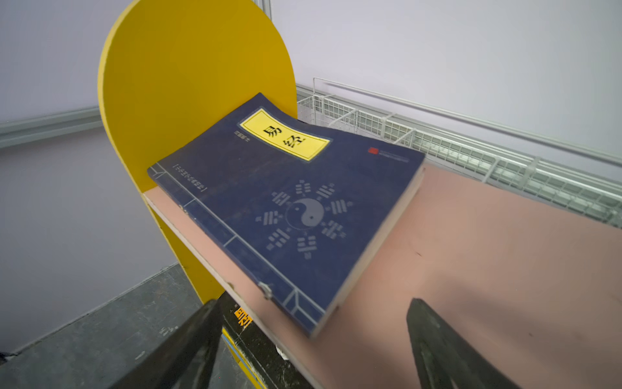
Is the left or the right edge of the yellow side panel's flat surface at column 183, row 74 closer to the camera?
left
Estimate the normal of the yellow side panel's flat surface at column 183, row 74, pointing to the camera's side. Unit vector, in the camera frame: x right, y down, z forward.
[0.76, 0.38, -0.52]
